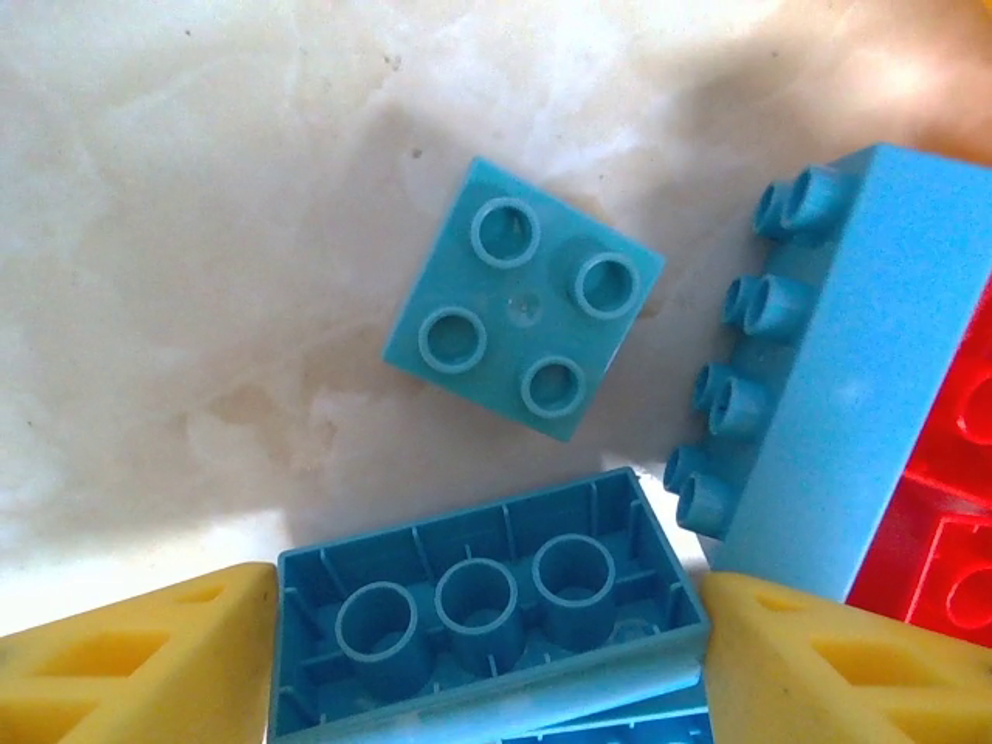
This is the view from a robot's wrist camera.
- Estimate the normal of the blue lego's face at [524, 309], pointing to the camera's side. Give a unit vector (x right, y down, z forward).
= (0.14, 0.23, -0.96)
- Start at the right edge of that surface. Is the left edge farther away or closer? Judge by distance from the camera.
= closer
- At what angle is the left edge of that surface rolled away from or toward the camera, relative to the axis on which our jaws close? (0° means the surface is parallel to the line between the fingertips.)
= toward by 7 degrees
